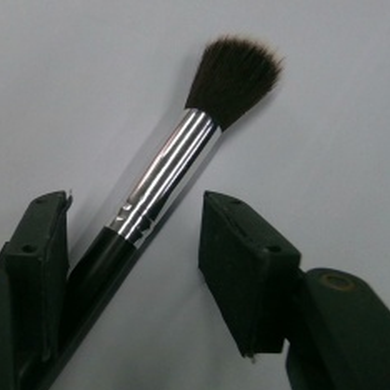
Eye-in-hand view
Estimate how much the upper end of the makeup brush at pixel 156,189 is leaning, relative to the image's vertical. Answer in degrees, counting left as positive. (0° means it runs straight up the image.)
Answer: -35
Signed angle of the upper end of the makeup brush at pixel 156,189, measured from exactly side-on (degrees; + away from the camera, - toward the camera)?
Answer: 19
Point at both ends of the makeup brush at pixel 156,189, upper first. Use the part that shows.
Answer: 259,44 and 63,320
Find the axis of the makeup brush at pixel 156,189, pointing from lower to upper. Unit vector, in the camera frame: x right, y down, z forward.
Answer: [0.52, -0.79, 0.31]
